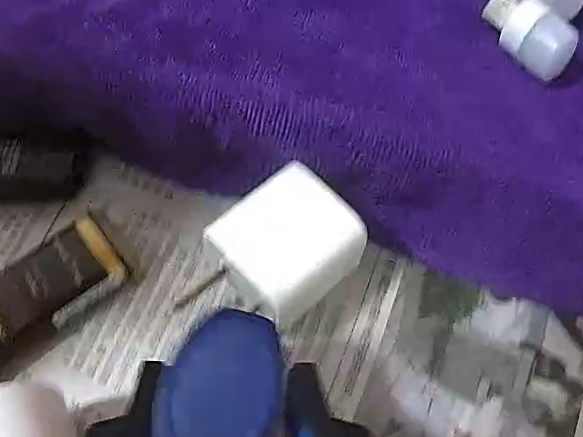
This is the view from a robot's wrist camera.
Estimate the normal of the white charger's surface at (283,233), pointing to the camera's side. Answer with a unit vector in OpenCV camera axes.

(-0.01, -0.46, -0.89)

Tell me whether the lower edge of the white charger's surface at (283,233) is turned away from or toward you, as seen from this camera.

toward

